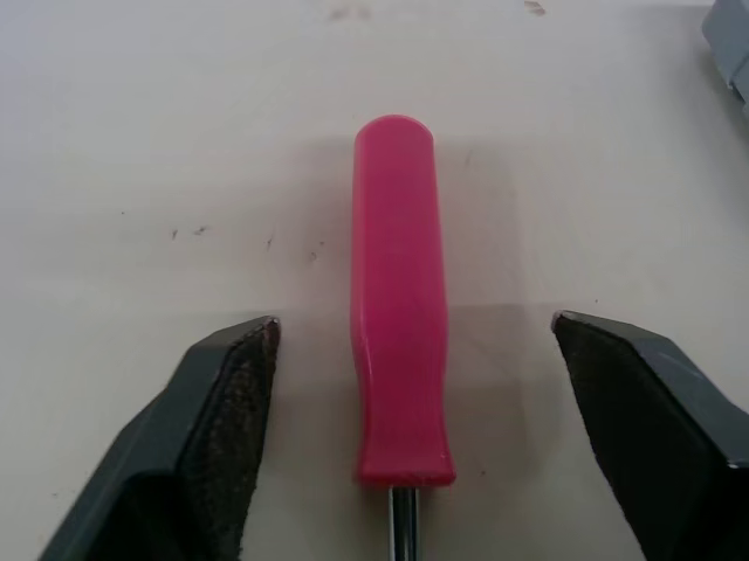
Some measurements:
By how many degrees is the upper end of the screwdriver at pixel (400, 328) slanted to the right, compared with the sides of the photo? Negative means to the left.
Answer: -2
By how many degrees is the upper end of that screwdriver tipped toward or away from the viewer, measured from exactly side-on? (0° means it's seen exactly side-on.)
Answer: away by 22°
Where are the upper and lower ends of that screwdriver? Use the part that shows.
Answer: (391, 115) and (410, 560)
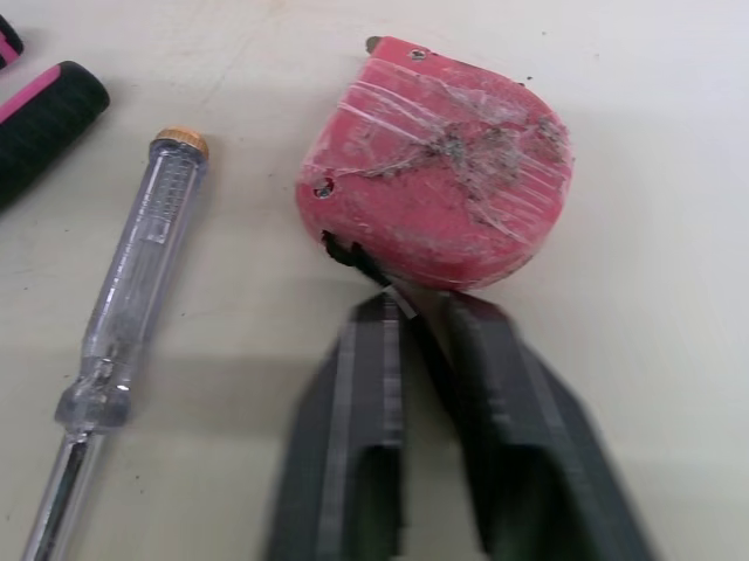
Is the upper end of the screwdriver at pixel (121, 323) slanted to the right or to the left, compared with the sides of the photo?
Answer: right
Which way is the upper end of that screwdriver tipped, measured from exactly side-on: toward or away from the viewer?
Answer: away
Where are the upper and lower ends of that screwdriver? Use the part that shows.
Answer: (190, 129) and (37, 560)
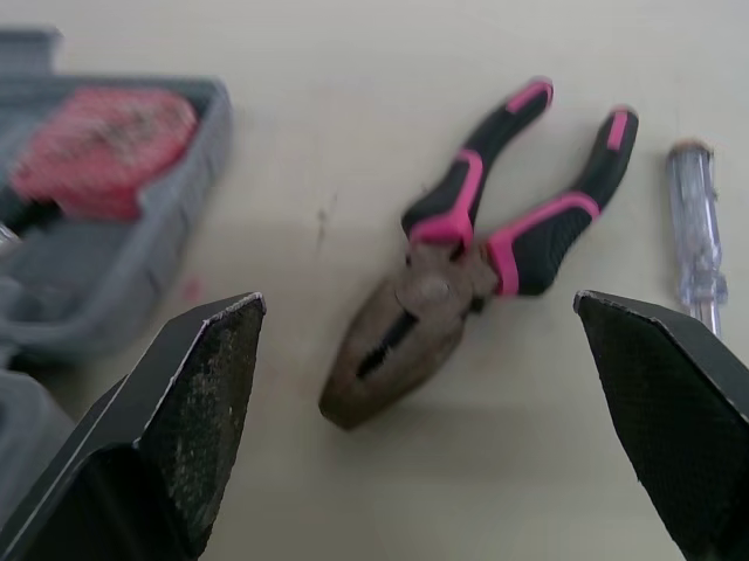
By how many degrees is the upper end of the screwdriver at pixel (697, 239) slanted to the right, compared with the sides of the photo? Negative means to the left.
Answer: -5
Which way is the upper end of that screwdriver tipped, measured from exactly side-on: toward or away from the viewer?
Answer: away
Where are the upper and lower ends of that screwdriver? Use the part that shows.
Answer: (689, 140) and (705, 337)
